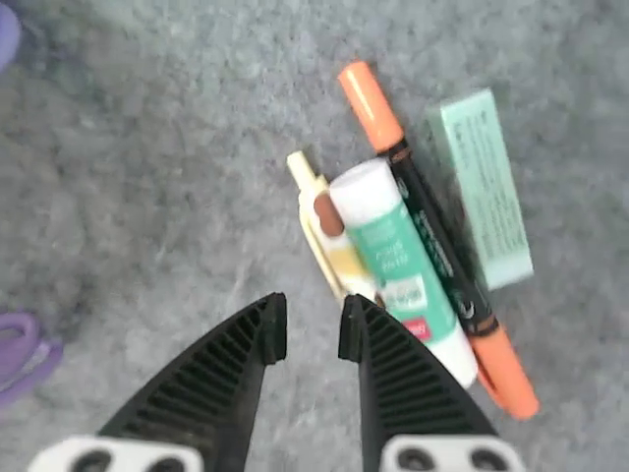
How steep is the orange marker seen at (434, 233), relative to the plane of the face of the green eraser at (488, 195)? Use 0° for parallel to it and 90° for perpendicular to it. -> 5°.
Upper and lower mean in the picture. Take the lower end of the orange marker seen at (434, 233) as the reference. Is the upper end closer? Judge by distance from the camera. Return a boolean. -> True
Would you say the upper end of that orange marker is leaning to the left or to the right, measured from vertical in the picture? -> To the left.
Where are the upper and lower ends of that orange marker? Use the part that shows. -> (351, 64) and (526, 418)
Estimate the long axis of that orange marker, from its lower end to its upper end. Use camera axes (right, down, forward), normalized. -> x=-0.47, y=-0.87, z=-0.14
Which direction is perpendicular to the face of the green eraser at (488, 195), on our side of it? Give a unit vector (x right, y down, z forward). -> x=0.07, y=0.22, z=-0.97
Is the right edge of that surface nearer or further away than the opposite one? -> Further away.
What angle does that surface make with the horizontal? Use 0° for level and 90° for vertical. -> 4°.
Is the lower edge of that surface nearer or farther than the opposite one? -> Farther.
